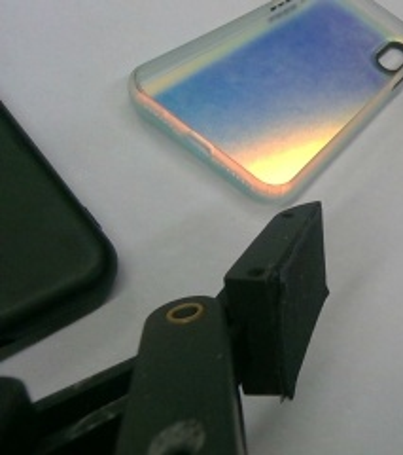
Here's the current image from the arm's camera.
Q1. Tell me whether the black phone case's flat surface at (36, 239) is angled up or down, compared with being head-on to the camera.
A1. up

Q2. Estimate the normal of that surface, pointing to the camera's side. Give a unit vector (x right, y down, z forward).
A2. (0.04, -0.46, -0.89)

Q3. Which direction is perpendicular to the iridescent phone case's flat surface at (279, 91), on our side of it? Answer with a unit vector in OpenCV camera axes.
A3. (0.02, -0.45, -0.89)

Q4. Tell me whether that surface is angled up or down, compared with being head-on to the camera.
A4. up

